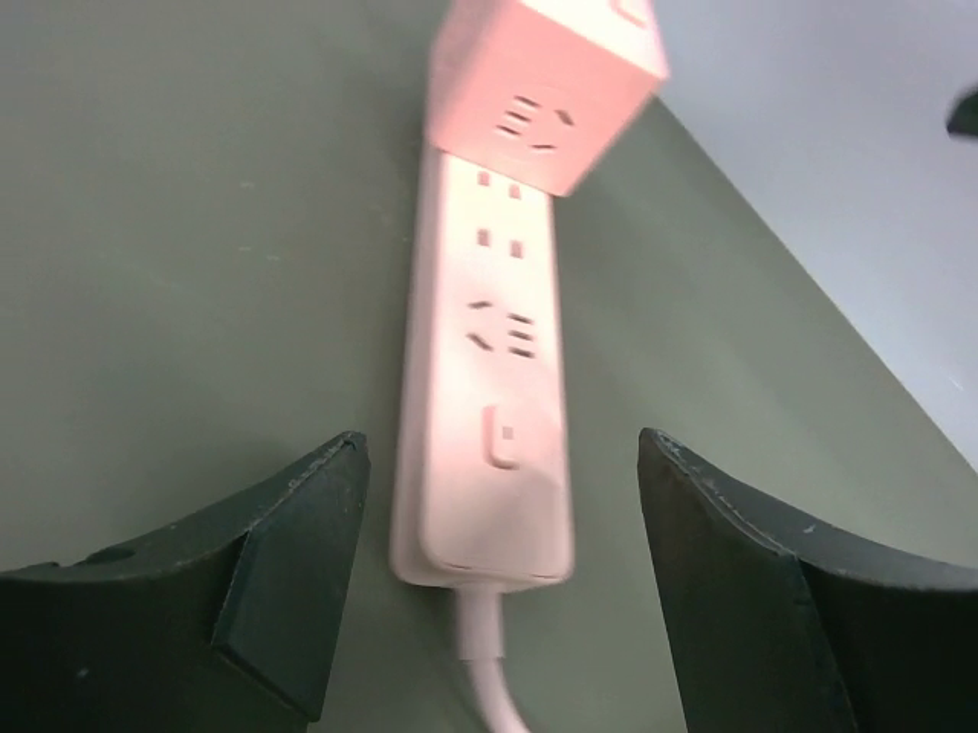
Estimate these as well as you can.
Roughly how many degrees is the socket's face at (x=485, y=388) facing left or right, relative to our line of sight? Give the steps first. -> Normal (right, down, forward): x=0.46, y=-0.43, z=-0.78
Result: Right by 30 deg.
